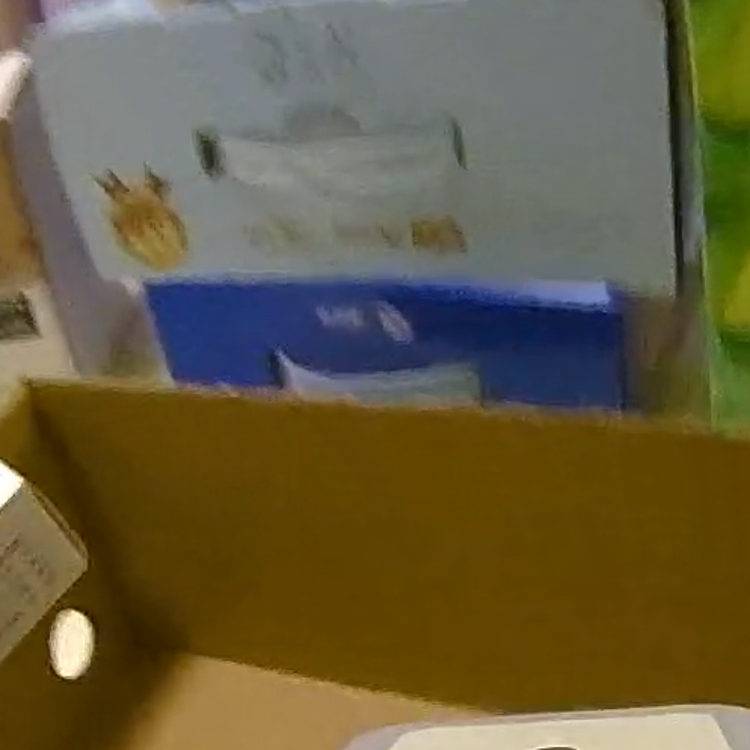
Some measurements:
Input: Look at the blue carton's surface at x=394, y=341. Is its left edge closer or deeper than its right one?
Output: Deeper
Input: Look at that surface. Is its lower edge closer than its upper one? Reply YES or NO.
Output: NO
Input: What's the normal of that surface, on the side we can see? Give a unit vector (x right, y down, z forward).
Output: (-0.40, 0.51, -0.76)
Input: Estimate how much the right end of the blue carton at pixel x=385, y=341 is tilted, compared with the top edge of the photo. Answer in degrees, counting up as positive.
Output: -2
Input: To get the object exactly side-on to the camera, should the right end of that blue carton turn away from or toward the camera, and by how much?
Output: Turn it 27 degrees away from the camera
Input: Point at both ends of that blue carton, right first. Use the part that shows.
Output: x=629, y=353 and x=143, y=336
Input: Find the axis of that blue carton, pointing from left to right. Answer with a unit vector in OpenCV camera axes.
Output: (0.90, 0.05, -0.44)
